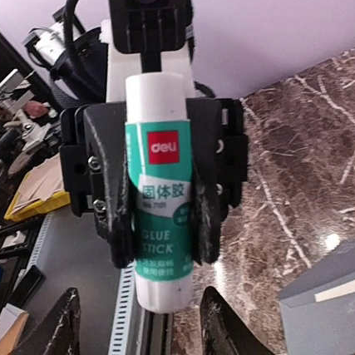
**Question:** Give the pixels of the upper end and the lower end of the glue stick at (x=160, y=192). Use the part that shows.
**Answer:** (x=154, y=72) and (x=163, y=313)

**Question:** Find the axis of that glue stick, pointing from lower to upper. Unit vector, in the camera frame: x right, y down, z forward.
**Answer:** [-0.04, -1.00, -0.07]

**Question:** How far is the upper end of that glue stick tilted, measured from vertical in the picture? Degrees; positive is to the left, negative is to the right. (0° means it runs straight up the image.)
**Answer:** 2

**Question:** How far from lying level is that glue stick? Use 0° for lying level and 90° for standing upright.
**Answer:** 42°

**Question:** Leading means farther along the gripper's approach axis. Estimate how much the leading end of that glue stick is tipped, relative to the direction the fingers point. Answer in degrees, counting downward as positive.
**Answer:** -64

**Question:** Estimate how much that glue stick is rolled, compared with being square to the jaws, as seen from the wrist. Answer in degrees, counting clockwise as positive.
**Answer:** -2

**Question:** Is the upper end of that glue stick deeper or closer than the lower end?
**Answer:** Closer

